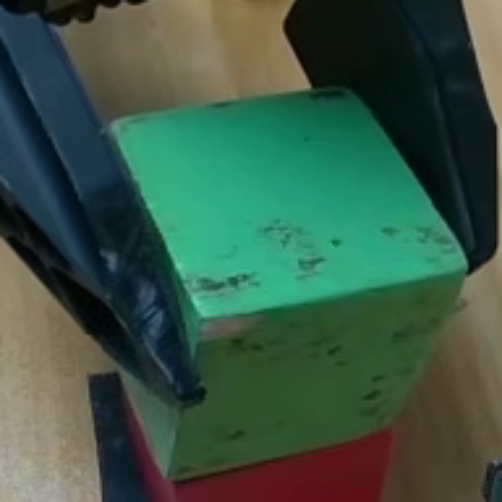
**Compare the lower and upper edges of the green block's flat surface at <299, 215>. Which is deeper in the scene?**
Upper.

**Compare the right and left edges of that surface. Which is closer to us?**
Left.

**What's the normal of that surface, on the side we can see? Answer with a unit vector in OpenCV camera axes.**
(0.14, -0.67, -0.73)

